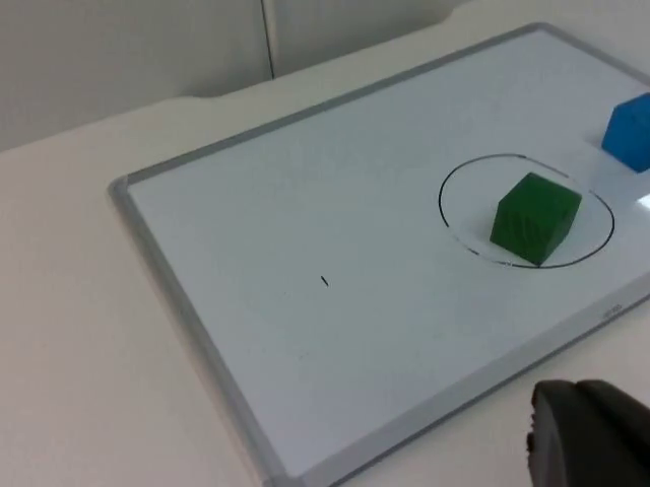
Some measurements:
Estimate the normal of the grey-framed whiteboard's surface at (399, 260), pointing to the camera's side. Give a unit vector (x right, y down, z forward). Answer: x=-0.05, y=-0.71, z=-0.70
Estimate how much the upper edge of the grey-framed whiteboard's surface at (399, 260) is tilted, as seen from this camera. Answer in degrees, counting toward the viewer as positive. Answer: -44
